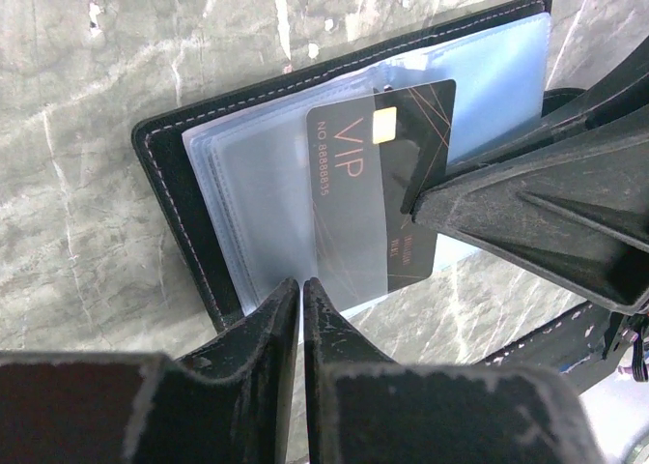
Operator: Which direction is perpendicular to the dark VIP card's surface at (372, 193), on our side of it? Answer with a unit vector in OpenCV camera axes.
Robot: [0.46, 0.45, -0.77]
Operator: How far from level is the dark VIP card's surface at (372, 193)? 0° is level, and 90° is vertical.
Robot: 2 deg.
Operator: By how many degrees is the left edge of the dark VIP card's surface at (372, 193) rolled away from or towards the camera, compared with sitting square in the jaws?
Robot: Towards the camera by 27 deg.
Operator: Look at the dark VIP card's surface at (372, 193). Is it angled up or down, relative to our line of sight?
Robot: Down.
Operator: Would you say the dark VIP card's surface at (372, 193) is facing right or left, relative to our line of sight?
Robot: Right.
